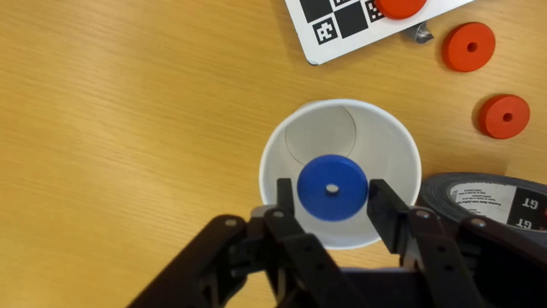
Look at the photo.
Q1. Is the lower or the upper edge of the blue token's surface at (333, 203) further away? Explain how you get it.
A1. Normal (right, down, forward): (-0.24, 0.28, -0.93)
Result: Lower.

